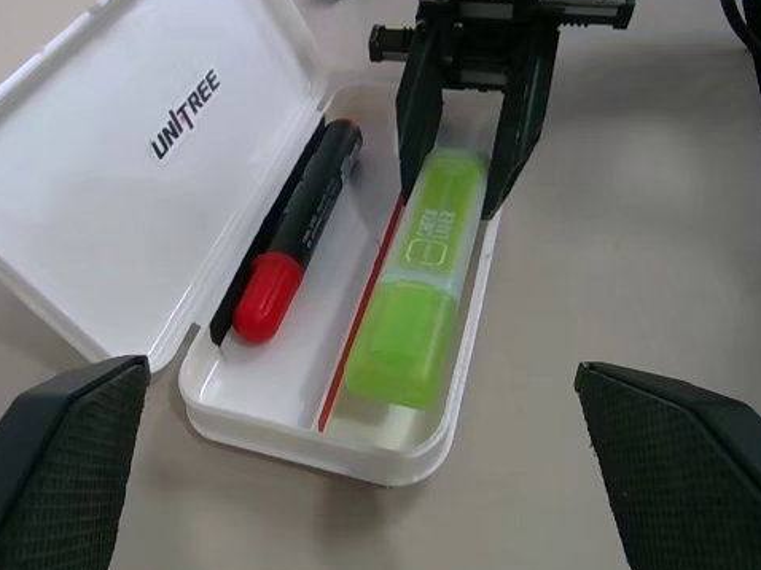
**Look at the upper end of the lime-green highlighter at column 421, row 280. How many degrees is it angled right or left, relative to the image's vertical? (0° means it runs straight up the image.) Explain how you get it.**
Ends: upper column 463, row 152; lower column 381, row 402
Result: right by 18 degrees

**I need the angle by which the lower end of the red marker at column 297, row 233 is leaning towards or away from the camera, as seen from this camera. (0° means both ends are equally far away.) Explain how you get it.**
Ends: lower column 247, row 340; upper column 349, row 120
Axis, upper to lower (right, down, forward): (-0.24, 0.74, -0.63)
Result: towards the camera by 42 degrees

